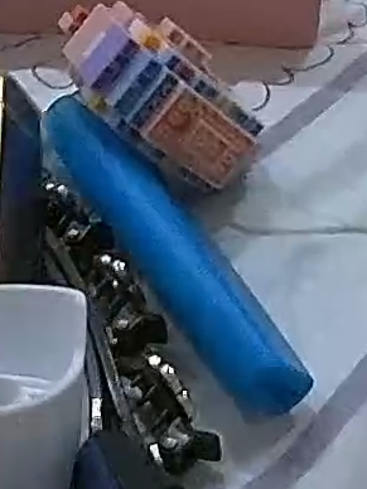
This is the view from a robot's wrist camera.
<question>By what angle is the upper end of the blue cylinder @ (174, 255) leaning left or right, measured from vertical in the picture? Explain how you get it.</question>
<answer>Ends: upper (50, 106); lower (290, 409)
Result: 38 degrees left.</answer>
